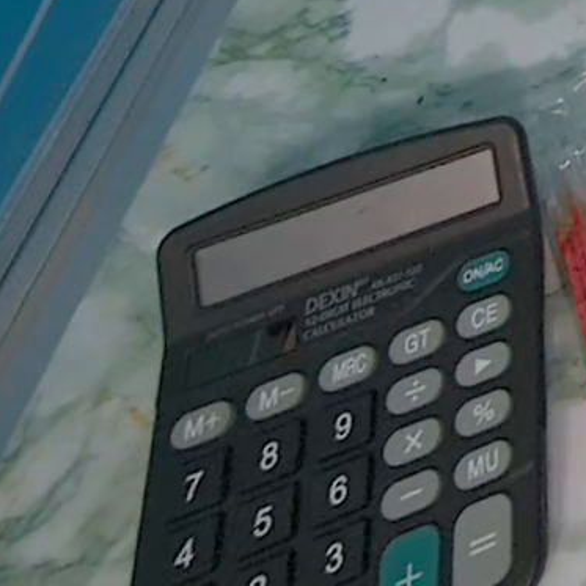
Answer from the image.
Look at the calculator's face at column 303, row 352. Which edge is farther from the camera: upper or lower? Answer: the upper edge
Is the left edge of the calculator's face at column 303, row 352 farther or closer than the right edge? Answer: farther
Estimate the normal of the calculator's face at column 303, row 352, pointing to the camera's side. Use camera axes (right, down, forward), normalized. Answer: (-0.46, -0.16, -0.87)
